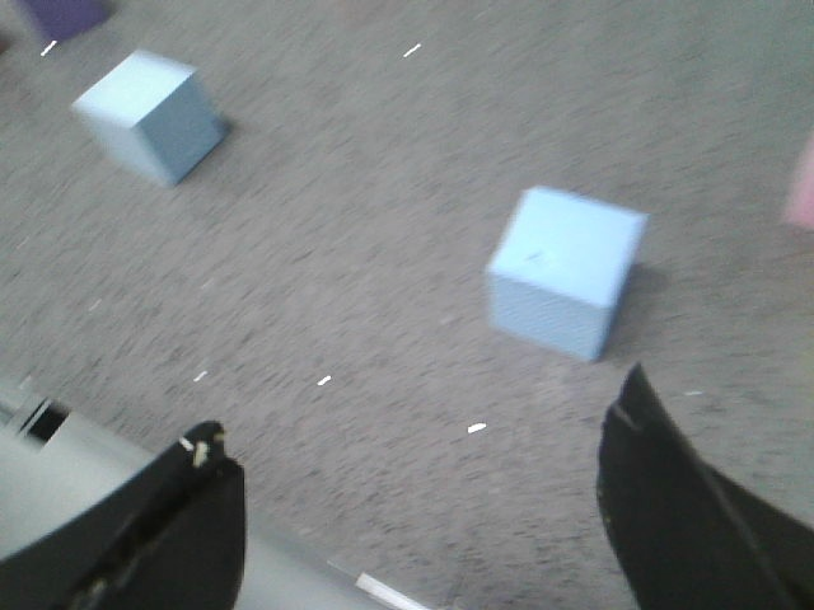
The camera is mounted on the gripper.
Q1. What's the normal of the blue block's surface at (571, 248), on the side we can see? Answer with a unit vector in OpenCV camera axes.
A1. (-0.11, -0.53, -0.84)

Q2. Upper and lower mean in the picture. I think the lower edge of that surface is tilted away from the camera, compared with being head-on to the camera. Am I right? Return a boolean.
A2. False

